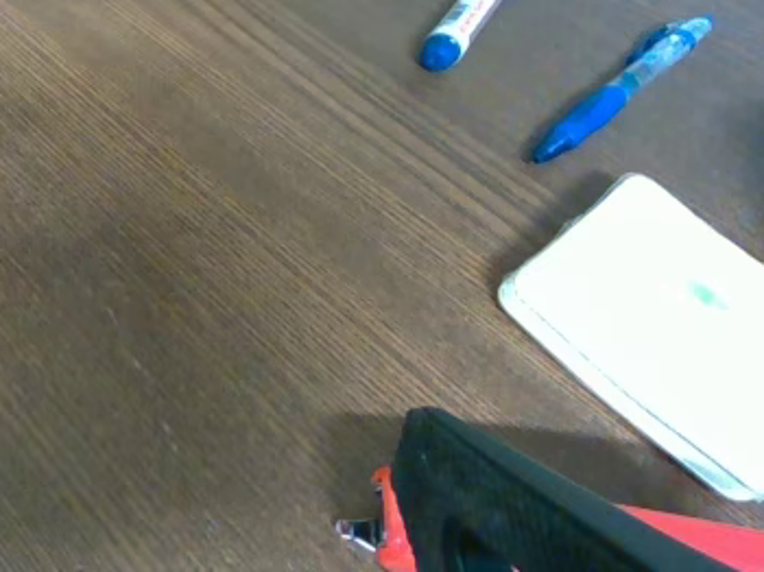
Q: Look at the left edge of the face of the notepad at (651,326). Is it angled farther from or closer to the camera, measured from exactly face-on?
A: Closer.
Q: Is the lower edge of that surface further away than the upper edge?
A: No.
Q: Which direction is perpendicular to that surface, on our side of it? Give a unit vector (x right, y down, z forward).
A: [0.37, -0.46, -0.81]
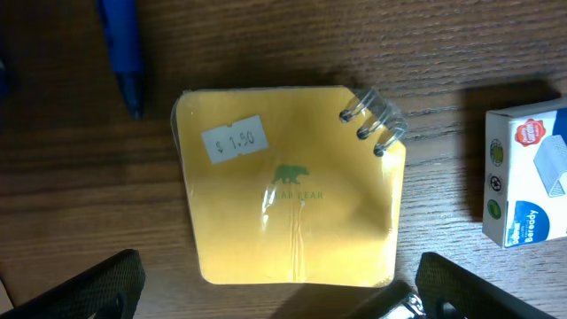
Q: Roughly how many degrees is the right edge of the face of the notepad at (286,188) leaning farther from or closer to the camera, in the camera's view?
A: 2 degrees closer.
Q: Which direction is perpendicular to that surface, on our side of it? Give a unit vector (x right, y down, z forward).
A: [-0.04, 0.30, -0.95]
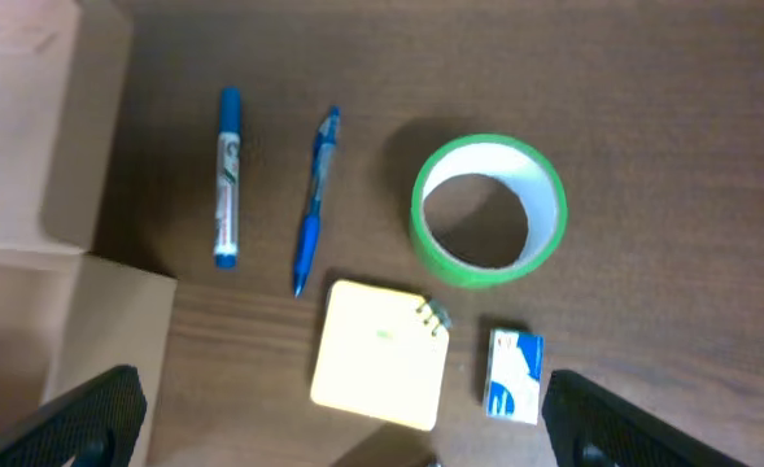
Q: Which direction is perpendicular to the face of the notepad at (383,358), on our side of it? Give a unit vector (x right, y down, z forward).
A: [-0.03, -0.17, -0.98]
